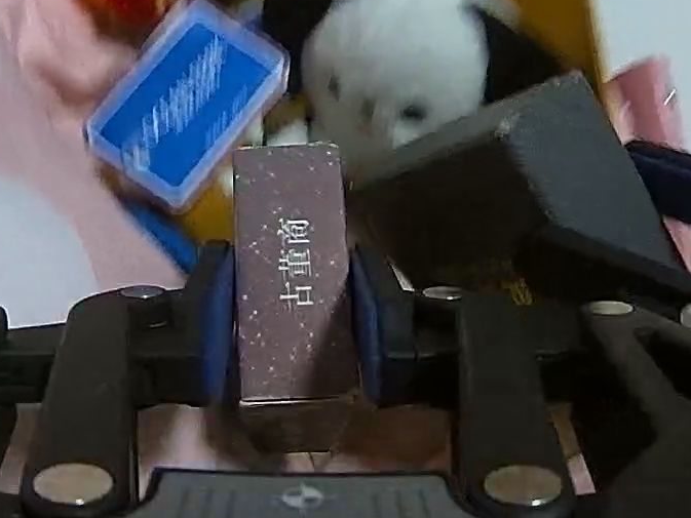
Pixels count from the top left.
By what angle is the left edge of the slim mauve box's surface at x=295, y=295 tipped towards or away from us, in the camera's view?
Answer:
2° towards.
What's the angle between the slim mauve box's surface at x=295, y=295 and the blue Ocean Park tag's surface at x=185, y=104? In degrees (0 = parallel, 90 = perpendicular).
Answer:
10°.
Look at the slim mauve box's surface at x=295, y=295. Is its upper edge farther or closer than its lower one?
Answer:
Farther.
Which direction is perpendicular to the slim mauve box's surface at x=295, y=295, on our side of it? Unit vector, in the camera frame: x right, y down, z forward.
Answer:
(0.09, -0.34, -0.94)
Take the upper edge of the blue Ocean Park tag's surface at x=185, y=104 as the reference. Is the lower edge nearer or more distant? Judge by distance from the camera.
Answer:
Nearer.
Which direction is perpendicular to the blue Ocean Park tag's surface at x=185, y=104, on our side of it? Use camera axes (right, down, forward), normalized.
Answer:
(0.22, -0.23, -0.95)
